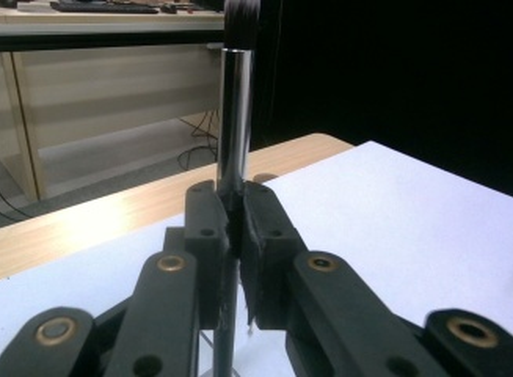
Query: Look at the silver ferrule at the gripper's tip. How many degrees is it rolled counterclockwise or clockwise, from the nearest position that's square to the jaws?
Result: 1 degree clockwise
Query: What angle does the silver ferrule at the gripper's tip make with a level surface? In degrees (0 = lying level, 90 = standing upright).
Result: 76 degrees
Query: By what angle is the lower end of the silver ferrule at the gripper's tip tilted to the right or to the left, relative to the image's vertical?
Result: 3 degrees to the left
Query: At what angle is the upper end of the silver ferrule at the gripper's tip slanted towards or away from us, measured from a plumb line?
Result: 13 degrees away from us
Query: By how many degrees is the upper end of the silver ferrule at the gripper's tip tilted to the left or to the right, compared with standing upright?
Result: 7 degrees to the left
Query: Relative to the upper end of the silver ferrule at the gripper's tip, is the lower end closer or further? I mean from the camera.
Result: further
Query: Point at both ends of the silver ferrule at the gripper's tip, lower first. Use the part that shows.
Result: 230,209 and 240,49
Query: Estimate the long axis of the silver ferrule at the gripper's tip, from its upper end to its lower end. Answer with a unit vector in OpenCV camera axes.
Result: [-0.08, 0.93, 0.35]
